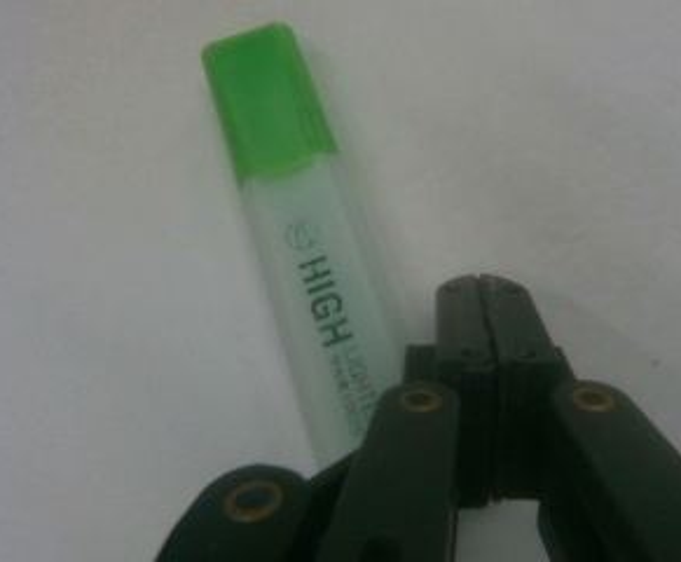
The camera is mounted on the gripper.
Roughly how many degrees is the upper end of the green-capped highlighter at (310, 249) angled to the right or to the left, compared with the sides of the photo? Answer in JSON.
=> {"direction": "left", "degrees": 15}
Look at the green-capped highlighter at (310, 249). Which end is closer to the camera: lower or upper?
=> lower
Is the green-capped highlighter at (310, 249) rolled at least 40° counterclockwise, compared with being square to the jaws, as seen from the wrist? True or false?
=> false
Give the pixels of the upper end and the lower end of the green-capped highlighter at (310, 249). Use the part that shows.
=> (250, 27) and (367, 451)
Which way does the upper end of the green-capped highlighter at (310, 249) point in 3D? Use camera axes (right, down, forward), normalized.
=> x=-0.26, y=-0.94, z=0.19
